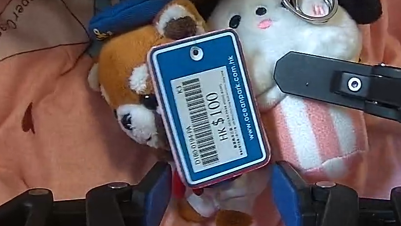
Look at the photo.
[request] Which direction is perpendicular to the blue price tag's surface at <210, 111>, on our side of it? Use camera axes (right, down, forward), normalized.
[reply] x=0.22, y=-0.01, z=-0.98
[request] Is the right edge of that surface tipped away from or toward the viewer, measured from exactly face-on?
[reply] Away from the viewer.
